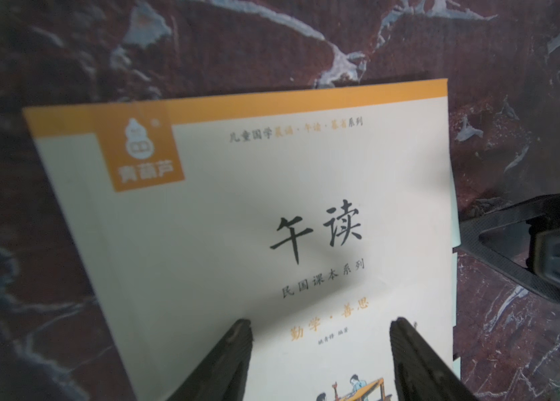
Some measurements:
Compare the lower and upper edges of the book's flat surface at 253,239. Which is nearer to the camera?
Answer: The upper edge
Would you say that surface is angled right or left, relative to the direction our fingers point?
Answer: Right
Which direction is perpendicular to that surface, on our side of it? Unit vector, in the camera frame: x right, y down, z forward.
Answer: (0.22, 0.15, -0.96)
